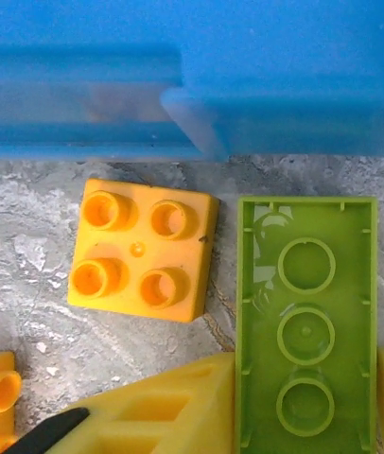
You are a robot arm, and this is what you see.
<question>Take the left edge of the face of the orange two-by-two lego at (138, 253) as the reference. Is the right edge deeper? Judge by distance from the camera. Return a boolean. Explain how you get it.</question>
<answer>Normal (right, down, forward): (-0.30, -0.05, -0.95)
Result: false</answer>
